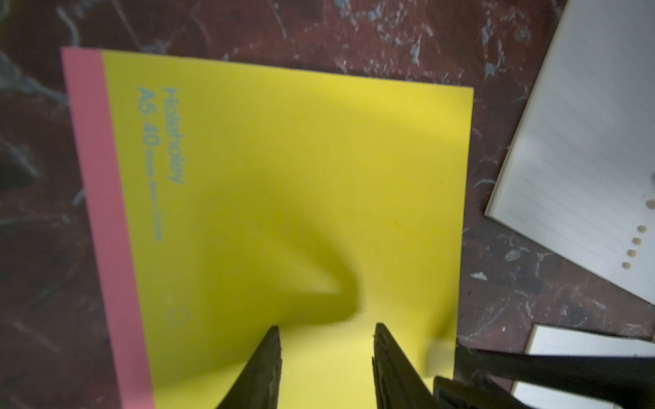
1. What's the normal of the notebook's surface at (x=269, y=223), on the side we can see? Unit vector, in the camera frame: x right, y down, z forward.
[0.30, 0.15, -0.94]
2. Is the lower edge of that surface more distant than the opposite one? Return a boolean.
true
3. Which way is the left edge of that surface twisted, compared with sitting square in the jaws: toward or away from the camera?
toward
